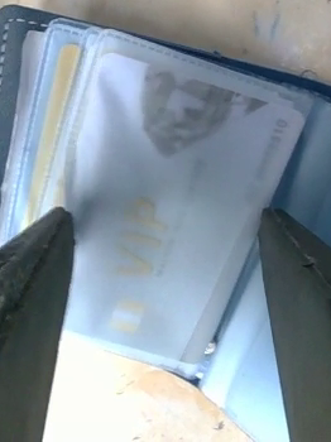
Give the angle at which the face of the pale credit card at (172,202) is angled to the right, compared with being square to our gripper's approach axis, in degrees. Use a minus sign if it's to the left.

0

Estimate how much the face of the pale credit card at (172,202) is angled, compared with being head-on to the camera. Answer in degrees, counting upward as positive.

-25

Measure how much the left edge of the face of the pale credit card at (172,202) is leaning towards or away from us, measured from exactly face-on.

Away from us by 1°

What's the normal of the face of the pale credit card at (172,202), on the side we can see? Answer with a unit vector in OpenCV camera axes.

(-0.03, 0.45, -0.90)

